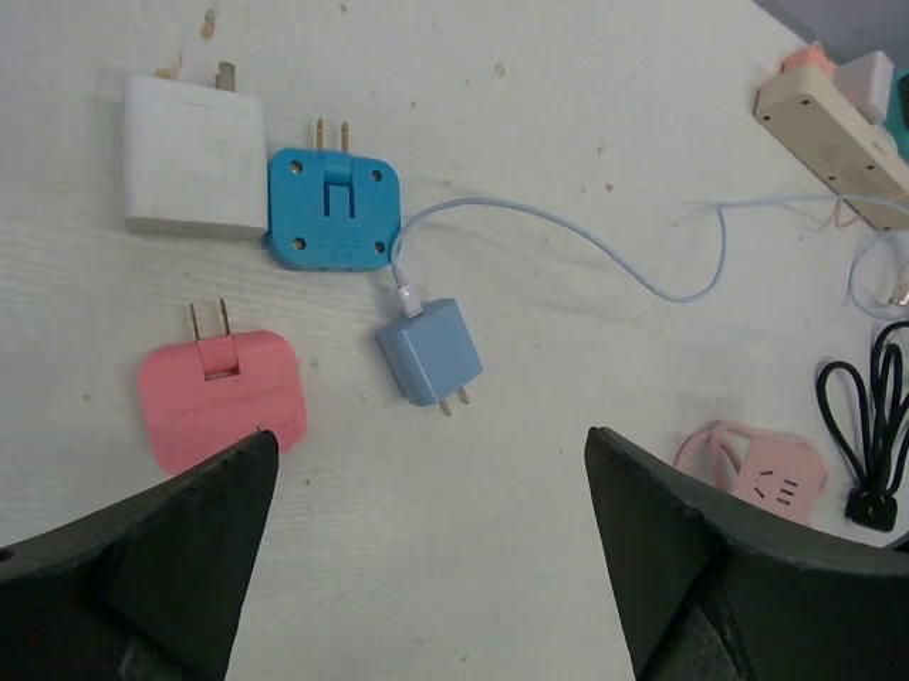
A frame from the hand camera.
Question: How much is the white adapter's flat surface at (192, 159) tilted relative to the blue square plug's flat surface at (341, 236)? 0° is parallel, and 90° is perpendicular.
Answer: 0°.

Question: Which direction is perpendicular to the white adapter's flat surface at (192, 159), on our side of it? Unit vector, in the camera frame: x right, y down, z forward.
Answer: x=0.51, y=-0.02, z=-0.86

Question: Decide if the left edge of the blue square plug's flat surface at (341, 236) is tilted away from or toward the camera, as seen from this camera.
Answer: Toward the camera.

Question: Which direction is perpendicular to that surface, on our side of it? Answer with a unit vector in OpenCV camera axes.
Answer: x=0.50, y=-0.02, z=-0.86

